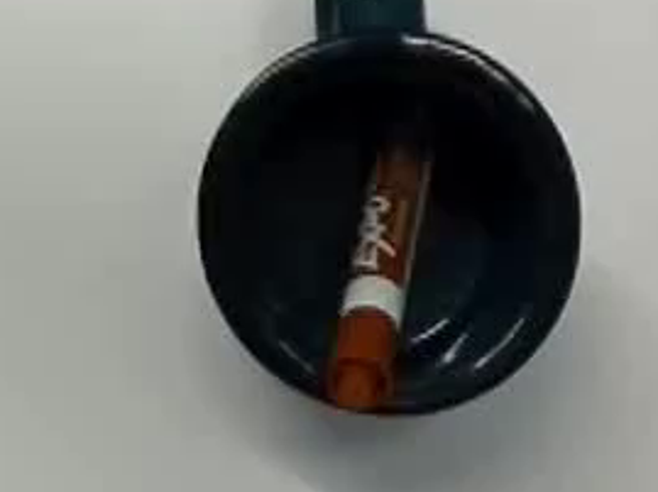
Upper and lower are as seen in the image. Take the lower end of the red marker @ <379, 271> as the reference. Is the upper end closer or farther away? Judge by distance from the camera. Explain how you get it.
Ends: upper <409, 128>; lower <351, 410>
Axis, lower to upper (right, down, forward): (0.16, -0.63, 0.76)
Result: Farther away.
